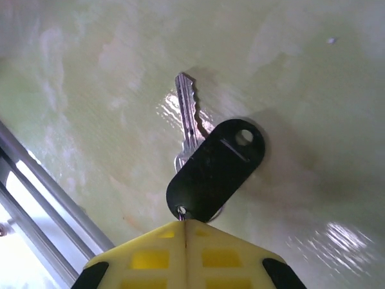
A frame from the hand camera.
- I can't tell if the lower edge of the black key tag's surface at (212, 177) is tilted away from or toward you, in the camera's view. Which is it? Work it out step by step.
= Normal (right, down, forward): [-0.26, 0.19, -0.95]
Result: away from me
